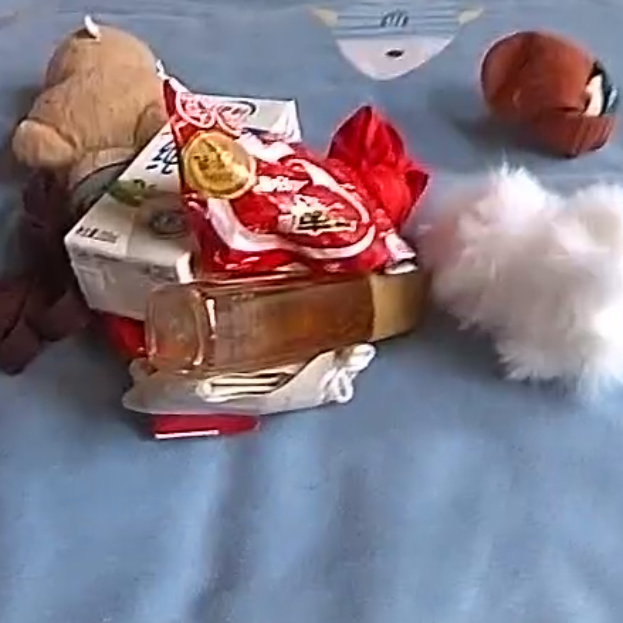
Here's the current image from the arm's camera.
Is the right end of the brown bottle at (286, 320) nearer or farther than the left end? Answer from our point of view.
Farther.
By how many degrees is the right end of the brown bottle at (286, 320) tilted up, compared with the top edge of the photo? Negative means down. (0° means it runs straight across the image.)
8
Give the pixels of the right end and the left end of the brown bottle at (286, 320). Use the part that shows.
(429, 297) and (142, 336)
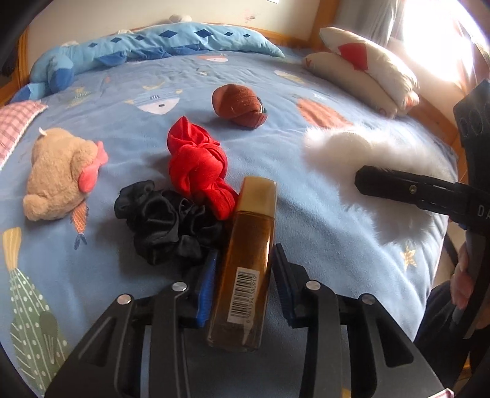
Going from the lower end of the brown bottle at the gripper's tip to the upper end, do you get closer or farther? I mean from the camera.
Farther.
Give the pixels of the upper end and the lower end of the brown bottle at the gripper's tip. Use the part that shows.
(260, 177) and (231, 351)
